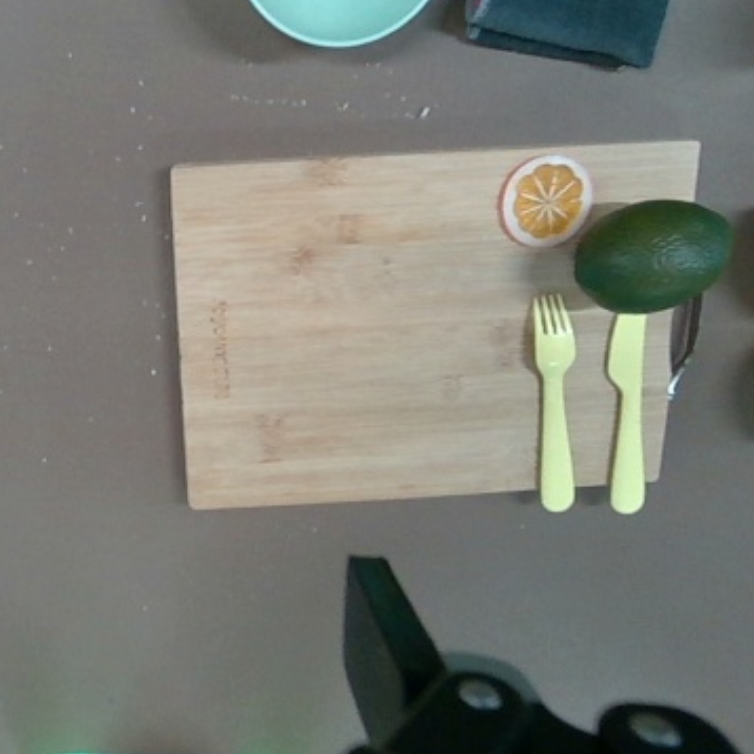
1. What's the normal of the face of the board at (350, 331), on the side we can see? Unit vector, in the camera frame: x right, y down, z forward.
x=0.24, y=0.38, z=-0.89
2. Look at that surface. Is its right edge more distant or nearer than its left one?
more distant
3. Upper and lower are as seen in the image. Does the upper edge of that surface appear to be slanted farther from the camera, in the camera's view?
nope
